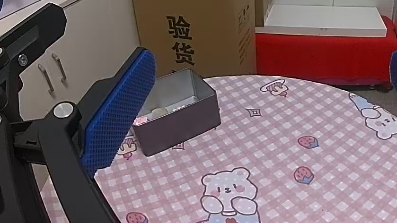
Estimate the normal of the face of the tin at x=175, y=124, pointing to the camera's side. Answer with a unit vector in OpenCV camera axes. x=0.50, y=0.51, z=-0.70
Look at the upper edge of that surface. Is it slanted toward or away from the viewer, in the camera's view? Toward
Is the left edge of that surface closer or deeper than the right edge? Closer
